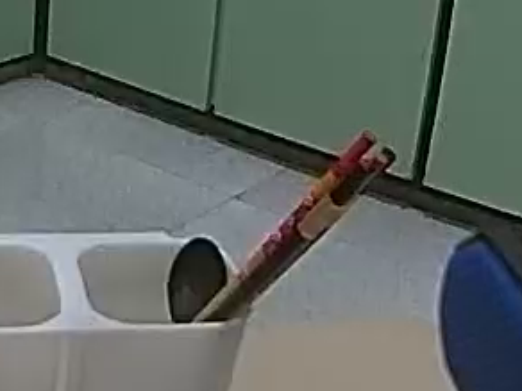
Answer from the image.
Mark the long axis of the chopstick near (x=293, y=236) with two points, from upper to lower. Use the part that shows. (x=379, y=142) and (x=205, y=328)
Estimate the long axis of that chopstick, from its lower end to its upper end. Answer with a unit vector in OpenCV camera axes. x=0.56, y=-0.64, z=-0.52
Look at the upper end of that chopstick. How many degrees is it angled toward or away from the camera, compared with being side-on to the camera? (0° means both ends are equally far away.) toward by 33°
